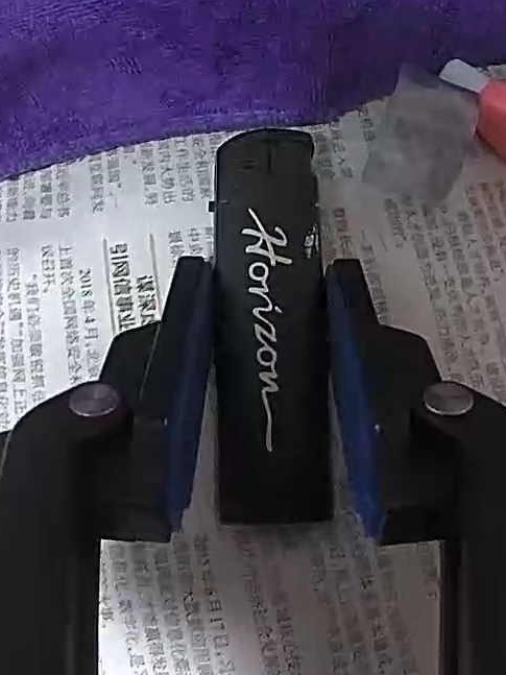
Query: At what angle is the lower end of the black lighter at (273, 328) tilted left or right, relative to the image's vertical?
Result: 0 degrees
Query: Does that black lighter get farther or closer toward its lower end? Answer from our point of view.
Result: closer
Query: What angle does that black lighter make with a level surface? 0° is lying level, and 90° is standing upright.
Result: 1 degree
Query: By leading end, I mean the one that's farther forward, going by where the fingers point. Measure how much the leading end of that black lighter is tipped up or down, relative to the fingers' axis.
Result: up by 43 degrees
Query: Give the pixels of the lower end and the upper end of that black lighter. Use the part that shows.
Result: (274, 525) and (271, 129)
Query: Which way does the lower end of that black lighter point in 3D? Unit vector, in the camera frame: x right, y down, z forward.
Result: [-0.01, 0.98, -0.21]
